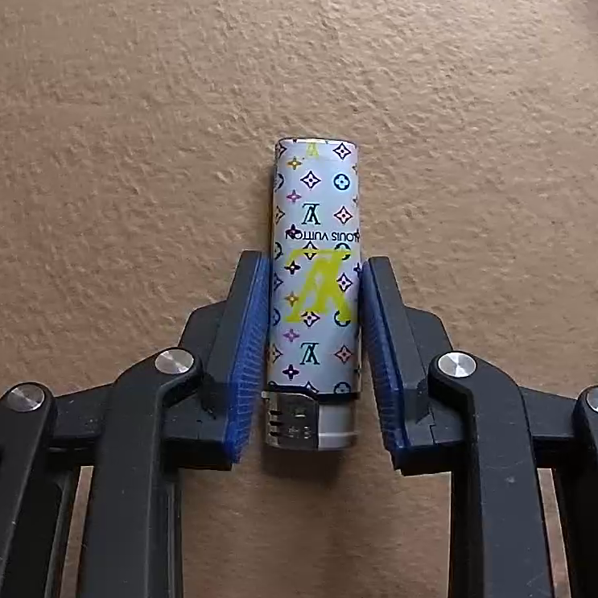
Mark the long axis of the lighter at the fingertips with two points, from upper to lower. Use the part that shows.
(320, 138) and (309, 449)
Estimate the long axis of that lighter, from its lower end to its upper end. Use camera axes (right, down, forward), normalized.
(0.04, -0.99, 0.11)
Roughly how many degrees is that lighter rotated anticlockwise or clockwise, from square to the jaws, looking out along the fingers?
3 degrees clockwise
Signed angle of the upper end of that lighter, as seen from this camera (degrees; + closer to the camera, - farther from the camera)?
-7
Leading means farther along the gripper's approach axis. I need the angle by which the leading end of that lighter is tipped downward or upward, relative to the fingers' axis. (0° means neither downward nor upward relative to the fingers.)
50 degrees upward
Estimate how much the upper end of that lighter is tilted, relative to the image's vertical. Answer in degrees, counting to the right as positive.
2
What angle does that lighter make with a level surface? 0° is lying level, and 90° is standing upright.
2 degrees
